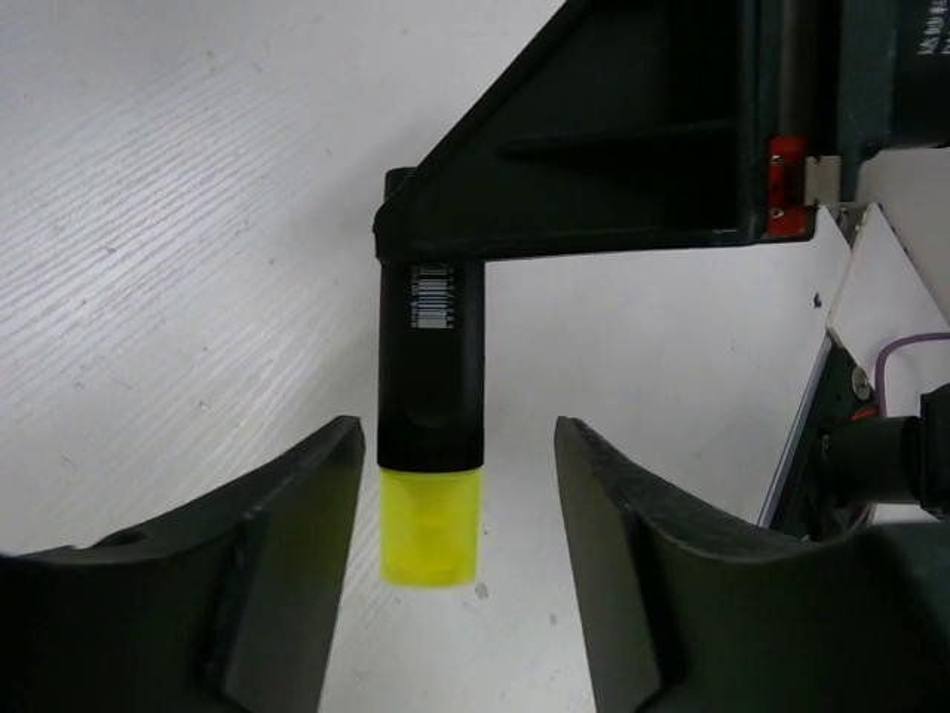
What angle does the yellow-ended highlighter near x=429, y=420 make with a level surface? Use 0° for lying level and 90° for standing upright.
18 degrees

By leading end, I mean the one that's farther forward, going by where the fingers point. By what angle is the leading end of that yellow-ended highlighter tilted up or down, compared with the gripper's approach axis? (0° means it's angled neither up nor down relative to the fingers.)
49 degrees up

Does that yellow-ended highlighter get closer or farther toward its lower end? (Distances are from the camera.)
farther

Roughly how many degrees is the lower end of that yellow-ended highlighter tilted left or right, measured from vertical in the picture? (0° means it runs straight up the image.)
0 degrees

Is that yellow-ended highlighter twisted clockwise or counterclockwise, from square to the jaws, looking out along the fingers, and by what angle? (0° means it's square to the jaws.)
2 degrees clockwise

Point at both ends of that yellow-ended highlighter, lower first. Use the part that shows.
x=429, y=586 and x=430, y=262

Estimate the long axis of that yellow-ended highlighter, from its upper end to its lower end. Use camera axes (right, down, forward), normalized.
x=-0.02, y=0.99, z=0.15

